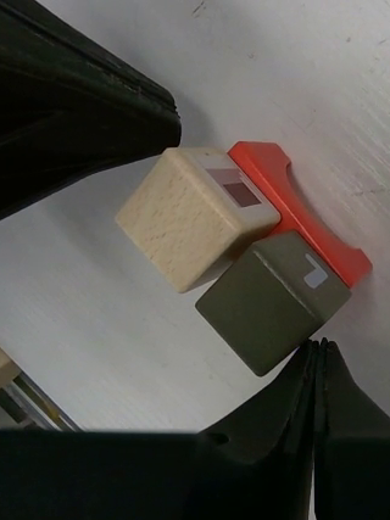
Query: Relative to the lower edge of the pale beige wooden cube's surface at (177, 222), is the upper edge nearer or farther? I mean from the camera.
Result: Nearer.
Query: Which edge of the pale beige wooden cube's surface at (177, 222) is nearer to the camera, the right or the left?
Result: The right edge.
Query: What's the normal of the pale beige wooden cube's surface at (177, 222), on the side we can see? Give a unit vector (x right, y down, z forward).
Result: x=-0.52, y=0.20, z=-0.83
